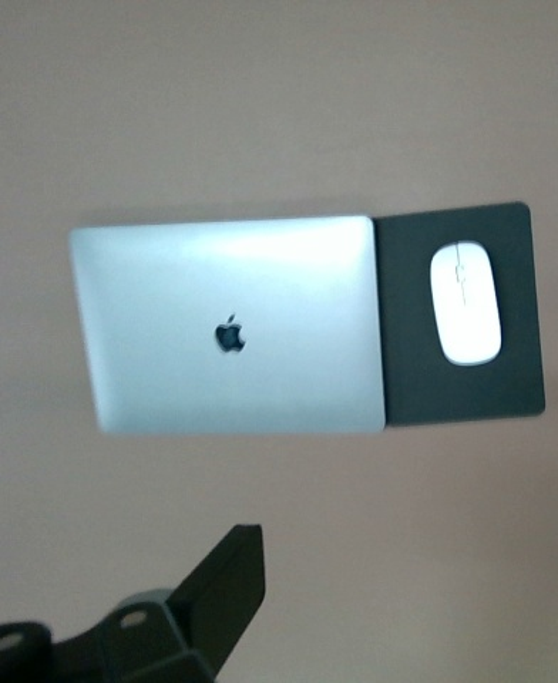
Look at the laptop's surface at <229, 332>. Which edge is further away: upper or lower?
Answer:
lower
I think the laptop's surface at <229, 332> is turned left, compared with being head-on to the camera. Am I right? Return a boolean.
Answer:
true
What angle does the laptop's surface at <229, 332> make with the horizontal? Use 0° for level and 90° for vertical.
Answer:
1°
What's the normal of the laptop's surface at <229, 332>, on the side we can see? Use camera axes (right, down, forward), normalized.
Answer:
(-0.37, 0.18, -0.91)
